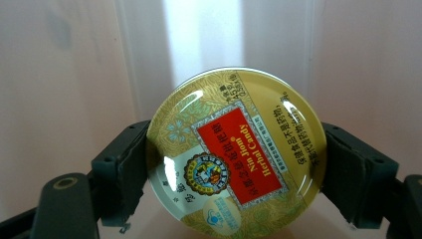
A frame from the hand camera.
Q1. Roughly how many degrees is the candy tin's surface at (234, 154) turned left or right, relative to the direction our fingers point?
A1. 5 degrees left.

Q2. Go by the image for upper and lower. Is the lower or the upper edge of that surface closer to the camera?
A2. The upper edge.

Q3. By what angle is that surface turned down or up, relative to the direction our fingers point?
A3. 6 degrees up.

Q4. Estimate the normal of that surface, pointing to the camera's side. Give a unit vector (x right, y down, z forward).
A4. (-0.08, 0.21, -0.97)

